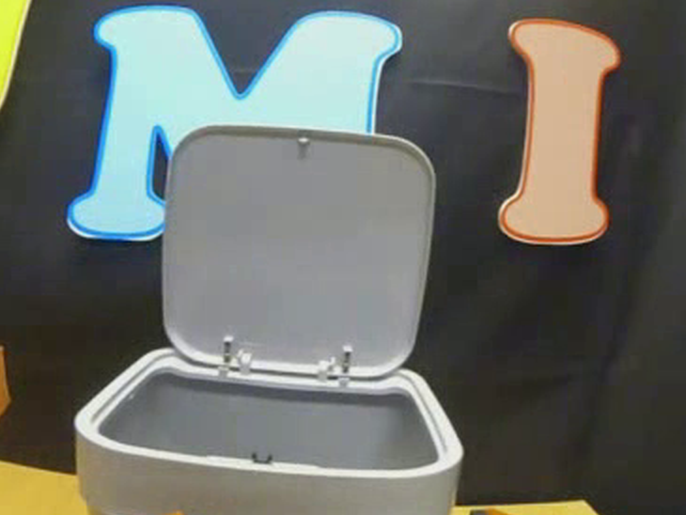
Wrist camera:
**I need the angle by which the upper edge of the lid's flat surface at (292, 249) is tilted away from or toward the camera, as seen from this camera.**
Toward by 9 degrees.

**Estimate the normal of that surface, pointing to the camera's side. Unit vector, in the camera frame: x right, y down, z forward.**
(0.04, 0.18, -0.98)

